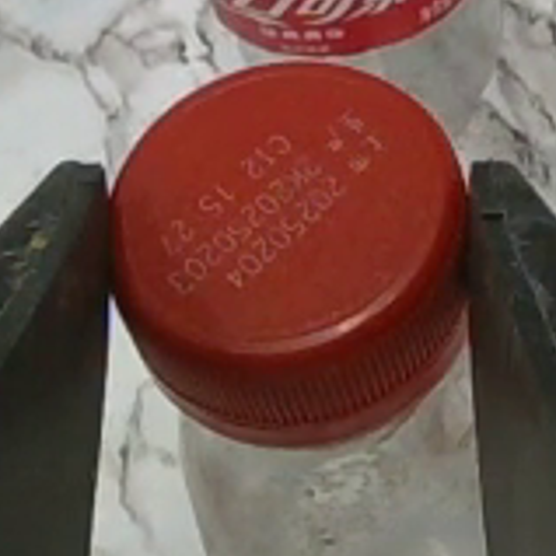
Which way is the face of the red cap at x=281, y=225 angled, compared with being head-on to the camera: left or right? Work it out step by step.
Normal (right, down, forward): [-0.12, -0.52, -0.84]
Result: left

